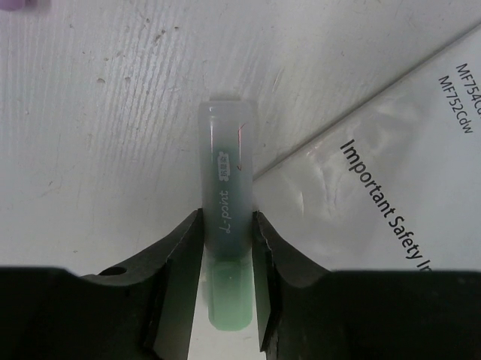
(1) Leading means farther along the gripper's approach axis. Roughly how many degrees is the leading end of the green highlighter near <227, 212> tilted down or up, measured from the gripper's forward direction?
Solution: 47 deg up.
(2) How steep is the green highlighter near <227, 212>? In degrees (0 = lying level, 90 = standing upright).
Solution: 12 deg.
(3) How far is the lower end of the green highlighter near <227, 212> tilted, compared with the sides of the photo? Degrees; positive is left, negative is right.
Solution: 0
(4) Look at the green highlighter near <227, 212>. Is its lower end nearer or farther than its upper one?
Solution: Farther.
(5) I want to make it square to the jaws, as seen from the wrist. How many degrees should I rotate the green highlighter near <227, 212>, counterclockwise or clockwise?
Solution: Turn it 1 deg clockwise.
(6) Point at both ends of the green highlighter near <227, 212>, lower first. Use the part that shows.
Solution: <228, 330> and <226, 101>
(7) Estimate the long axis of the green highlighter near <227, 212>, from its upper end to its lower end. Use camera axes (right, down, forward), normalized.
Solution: x=0.00, y=0.99, z=0.13
